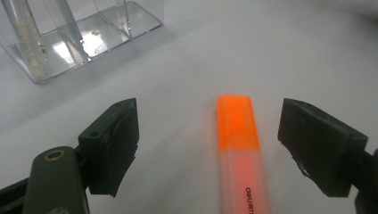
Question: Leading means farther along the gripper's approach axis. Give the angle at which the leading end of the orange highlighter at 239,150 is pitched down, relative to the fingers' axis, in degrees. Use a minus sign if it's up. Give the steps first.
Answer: Ends: upper 234,94; lower 244,213
Axis, lower to upper (right, down, forward): (0.06, -0.83, 0.56)
Fingers: (0.00, -0.30, 0.95)
Result: -39

